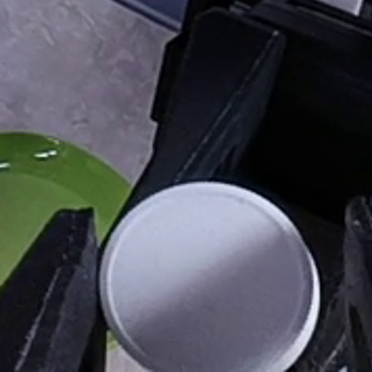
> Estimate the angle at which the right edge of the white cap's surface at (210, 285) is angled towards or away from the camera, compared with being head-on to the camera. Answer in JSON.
{"direction": "towards", "degrees": 1}
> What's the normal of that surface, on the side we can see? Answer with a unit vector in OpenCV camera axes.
(-0.05, -0.13, -0.99)
